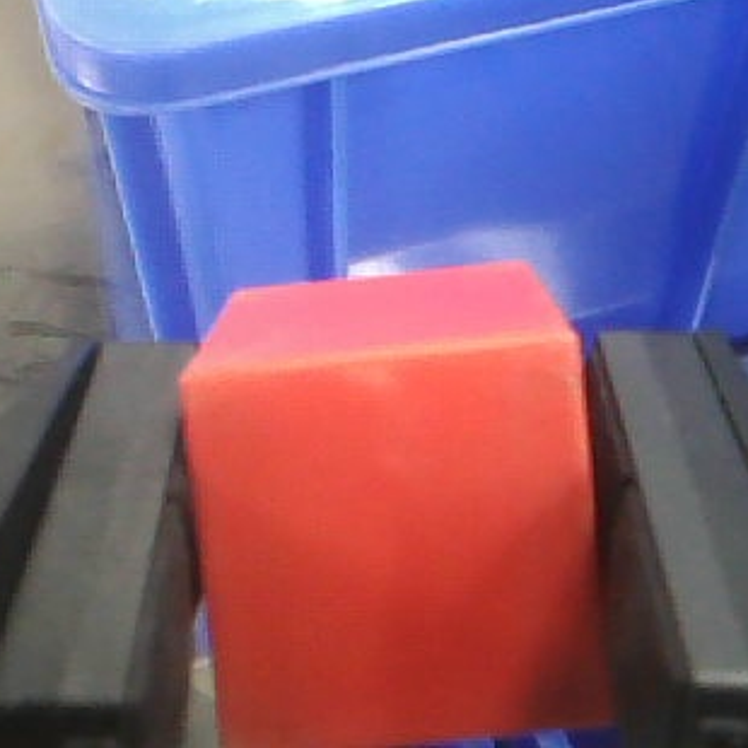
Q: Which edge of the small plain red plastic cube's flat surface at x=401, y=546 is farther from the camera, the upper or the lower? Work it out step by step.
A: Normal (right, down, forward): (0.05, 0.27, -0.96)
Result: Lower.
